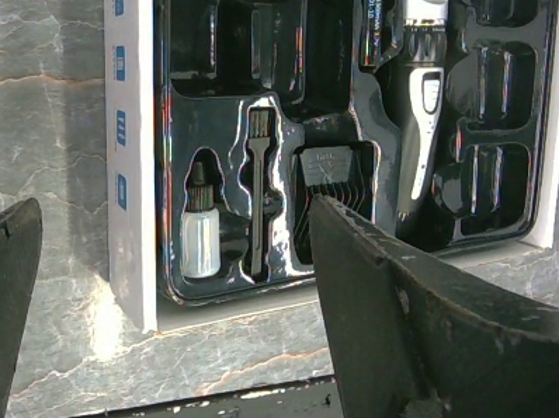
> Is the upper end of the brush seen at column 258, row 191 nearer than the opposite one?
yes
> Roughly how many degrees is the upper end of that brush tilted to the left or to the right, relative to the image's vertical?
to the right by 1 degree
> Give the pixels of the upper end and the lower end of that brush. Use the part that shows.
column 259, row 108 and column 256, row 275
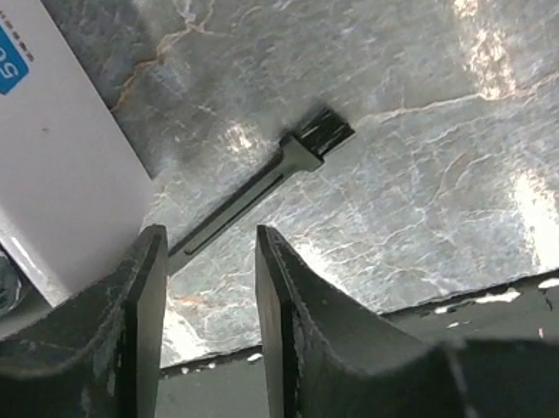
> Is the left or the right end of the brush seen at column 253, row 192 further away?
the left end
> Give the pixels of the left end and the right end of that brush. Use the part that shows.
column 164, row 267 and column 342, row 117
